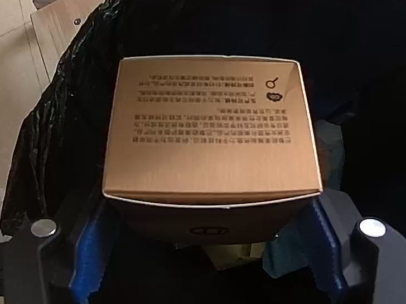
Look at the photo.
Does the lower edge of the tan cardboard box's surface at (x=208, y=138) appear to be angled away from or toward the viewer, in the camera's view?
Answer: toward
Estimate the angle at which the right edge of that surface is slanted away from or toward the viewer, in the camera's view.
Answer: away by 4 degrees
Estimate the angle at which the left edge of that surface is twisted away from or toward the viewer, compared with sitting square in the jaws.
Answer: toward by 2 degrees
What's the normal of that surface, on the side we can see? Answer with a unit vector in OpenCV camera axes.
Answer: x=0.04, y=-0.41, z=-0.91
